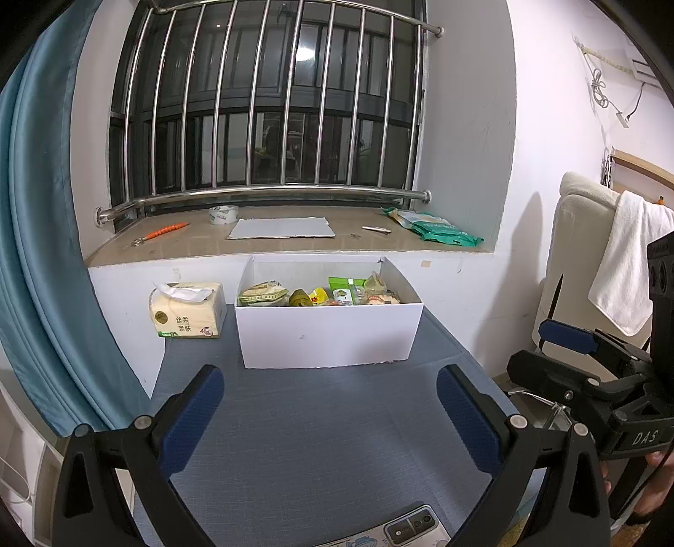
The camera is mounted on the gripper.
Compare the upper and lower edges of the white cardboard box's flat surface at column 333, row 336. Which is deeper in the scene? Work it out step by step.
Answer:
Normal (right, down, forward): [0.18, 0.43, -0.89]
Result: the lower edge
